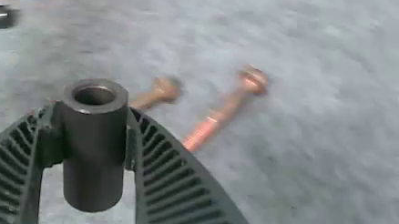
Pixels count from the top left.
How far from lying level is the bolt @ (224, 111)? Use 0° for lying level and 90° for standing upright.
4 degrees

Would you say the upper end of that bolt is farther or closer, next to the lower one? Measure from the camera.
Farther

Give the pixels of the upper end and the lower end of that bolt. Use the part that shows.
(262, 72) and (187, 149)

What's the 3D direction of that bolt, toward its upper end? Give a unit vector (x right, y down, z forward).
[0.68, -0.68, 0.27]

